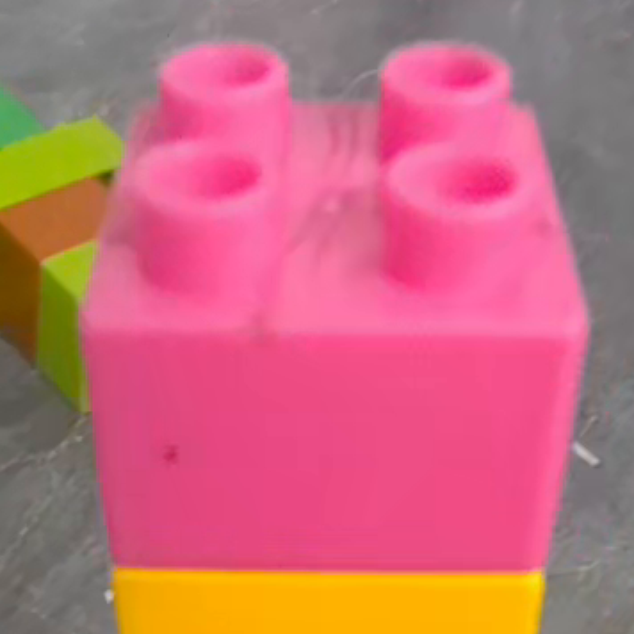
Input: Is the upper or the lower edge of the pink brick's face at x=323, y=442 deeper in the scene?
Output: lower
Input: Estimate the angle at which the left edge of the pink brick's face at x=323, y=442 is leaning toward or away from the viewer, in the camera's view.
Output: 1 degree toward
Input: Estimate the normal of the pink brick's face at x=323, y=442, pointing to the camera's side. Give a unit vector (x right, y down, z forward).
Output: x=0.00, y=0.34, z=-0.94
